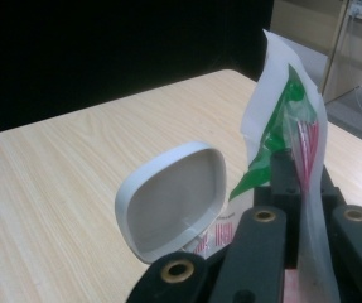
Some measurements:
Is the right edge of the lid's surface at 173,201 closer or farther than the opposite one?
Farther.
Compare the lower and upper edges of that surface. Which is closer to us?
Upper.
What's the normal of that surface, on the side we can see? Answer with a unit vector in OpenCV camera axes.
[0.63, 0.51, -0.59]
